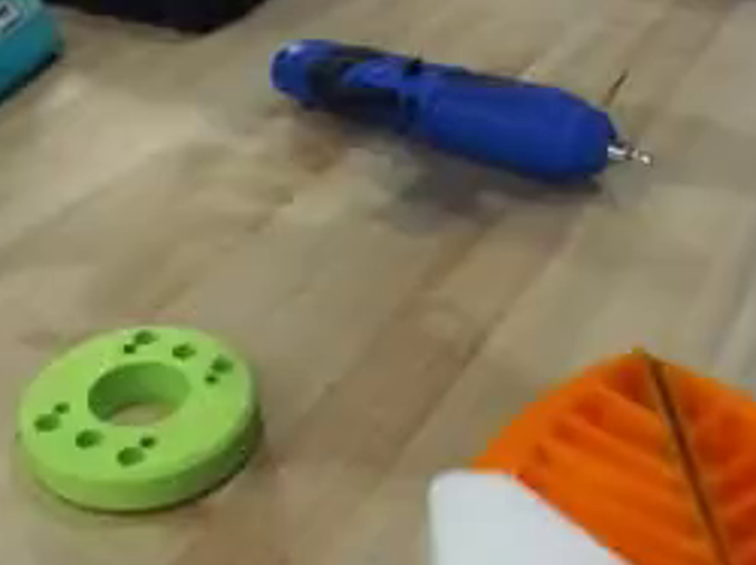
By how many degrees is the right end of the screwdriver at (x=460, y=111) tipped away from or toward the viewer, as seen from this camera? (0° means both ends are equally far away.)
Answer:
29° toward the viewer
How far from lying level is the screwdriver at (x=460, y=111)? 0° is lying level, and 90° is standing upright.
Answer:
1°
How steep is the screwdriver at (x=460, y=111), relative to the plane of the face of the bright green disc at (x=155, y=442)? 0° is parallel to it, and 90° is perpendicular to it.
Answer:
1°
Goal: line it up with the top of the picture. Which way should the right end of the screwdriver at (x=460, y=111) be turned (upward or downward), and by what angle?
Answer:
turn it 15° upward
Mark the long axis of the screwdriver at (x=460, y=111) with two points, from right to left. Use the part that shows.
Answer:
(x=648, y=163) and (x=273, y=60)
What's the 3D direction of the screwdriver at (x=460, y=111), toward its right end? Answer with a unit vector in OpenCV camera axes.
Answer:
x=0.82, y=0.31, z=-0.49
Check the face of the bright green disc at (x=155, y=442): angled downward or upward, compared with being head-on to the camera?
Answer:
upward
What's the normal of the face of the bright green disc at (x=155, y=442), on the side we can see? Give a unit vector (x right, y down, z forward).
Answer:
x=-0.02, y=-0.82, z=-0.57
